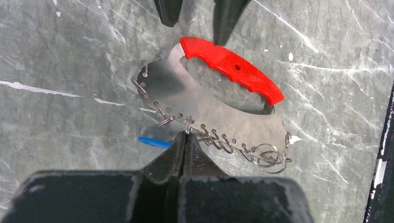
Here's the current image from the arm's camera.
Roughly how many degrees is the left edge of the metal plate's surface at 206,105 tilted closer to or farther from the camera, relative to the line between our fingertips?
closer by 19°
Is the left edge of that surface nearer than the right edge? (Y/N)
Y
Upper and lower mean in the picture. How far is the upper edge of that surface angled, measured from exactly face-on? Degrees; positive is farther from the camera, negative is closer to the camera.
20
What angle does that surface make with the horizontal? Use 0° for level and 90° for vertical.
22°
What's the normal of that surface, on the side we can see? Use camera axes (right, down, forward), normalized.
(0.33, -0.29, -0.90)
